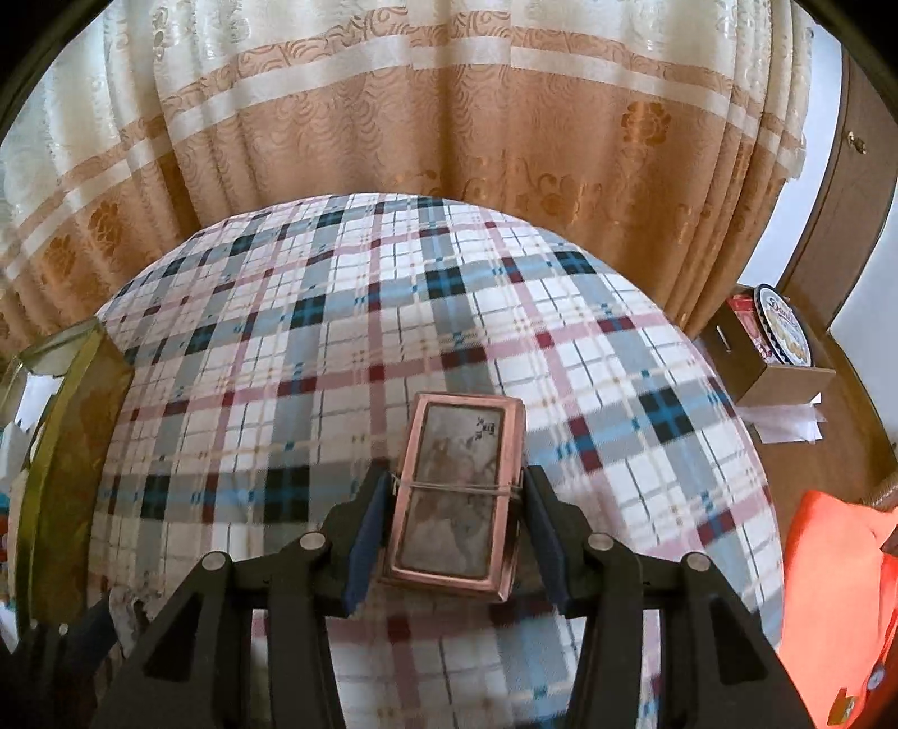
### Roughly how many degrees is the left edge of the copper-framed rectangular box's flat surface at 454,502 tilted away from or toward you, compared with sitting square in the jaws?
3° away

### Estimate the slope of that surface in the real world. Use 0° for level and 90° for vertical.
1°

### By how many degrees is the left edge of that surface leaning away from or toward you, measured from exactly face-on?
3° away

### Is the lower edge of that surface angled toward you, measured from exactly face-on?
yes

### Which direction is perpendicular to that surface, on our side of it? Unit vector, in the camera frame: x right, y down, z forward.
x=-0.06, y=-0.61, z=-0.79

